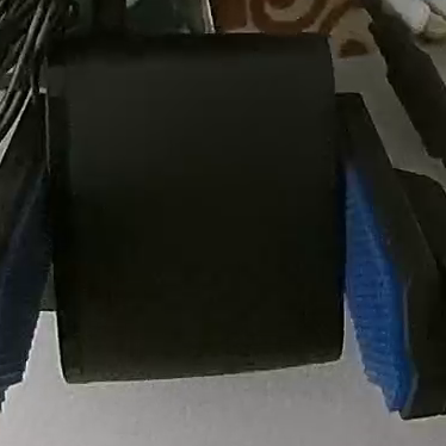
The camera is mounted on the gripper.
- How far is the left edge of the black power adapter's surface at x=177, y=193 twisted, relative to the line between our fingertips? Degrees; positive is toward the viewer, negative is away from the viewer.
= 2
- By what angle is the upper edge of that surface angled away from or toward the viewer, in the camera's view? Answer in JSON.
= {"direction": "toward", "degrees": 6}
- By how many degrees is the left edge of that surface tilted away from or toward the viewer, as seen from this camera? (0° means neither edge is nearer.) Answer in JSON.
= {"direction": "toward", "degrees": 1}
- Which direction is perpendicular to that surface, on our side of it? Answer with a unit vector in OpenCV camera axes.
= x=0.08, y=0.14, z=-0.99
